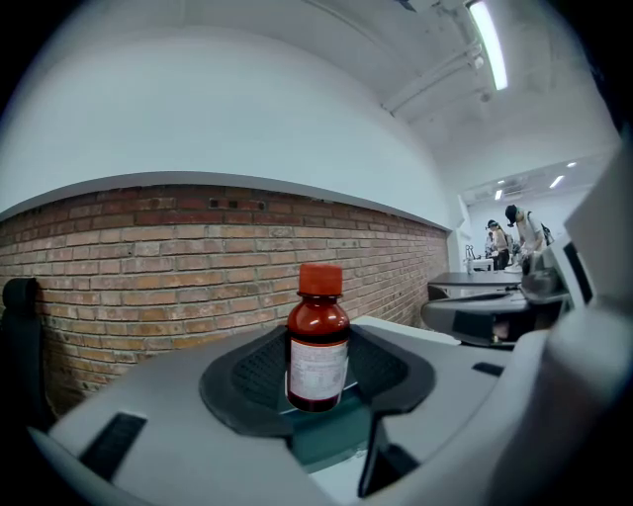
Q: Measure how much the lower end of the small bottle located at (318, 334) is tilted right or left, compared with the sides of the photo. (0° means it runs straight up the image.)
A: left by 2°
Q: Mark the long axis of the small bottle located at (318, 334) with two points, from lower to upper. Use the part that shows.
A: (315, 411) and (321, 264)
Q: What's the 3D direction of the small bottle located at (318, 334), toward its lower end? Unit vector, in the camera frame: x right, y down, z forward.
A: (-0.04, 0.97, -0.24)
